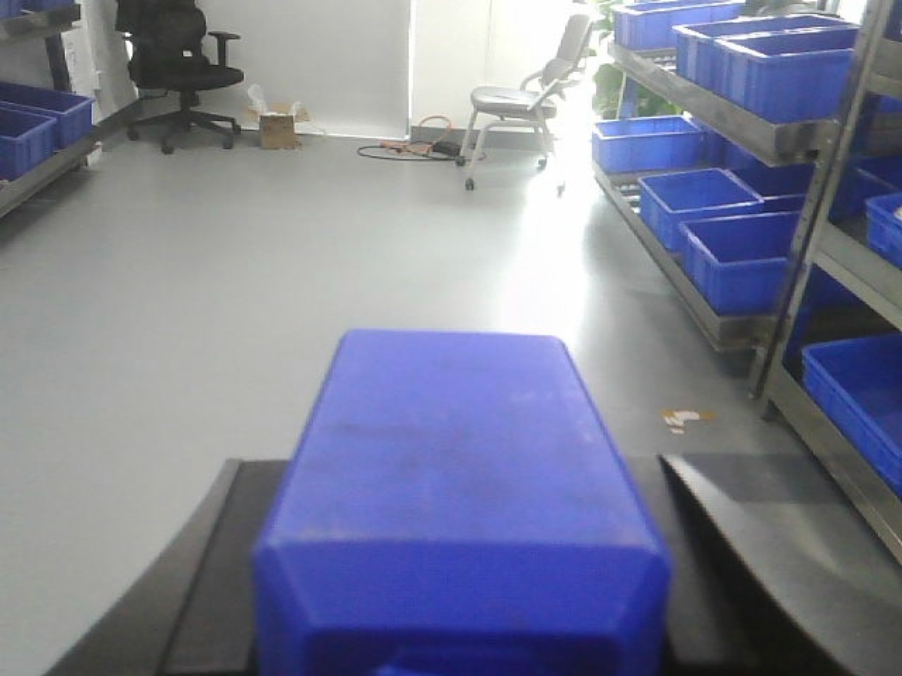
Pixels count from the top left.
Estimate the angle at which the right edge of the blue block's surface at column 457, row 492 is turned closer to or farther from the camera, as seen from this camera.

2 degrees farther

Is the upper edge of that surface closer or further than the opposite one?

Further

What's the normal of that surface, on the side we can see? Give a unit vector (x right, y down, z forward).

x=0.01, y=-0.92, z=-0.40

